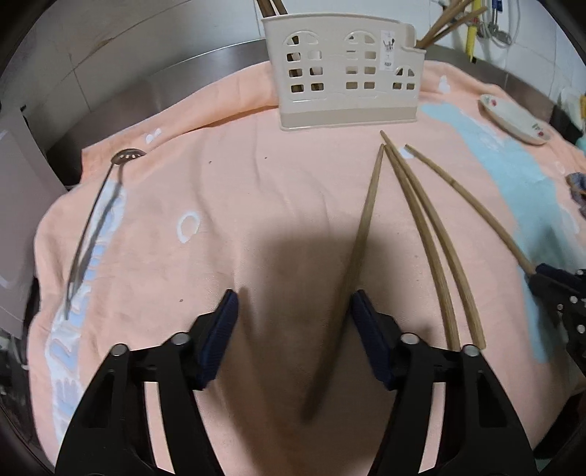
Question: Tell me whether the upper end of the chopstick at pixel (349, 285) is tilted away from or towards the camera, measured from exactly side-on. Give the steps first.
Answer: Ends: upper (379, 144); lower (302, 419)
Axis, lower to upper (right, down, forward): x=0.36, y=-0.78, z=0.52
Result: away from the camera

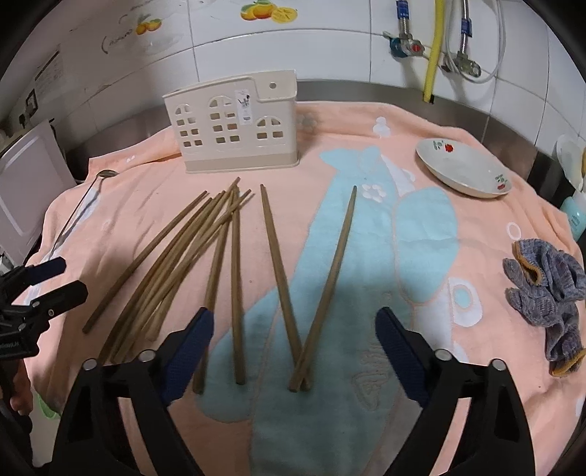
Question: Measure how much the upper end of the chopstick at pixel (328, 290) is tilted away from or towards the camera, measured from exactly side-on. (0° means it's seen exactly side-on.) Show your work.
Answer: Ends: upper (356, 186); lower (293, 391)
Axis, lower to upper (right, down, forward): x=0.34, y=-0.68, z=0.65
Result: 40 deg away from the camera

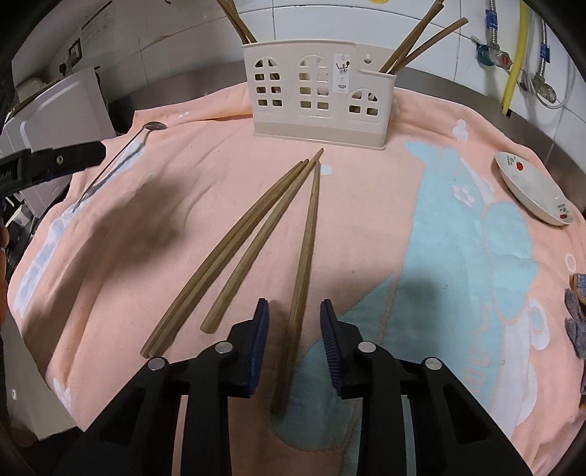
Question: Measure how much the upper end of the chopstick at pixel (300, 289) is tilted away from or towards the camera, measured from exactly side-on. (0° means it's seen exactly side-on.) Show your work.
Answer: Ends: upper (320, 161); lower (277, 414)
Axis, lower to upper (right, down, forward): x=0.16, y=-0.75, z=0.64
Result: 40 deg away from the camera

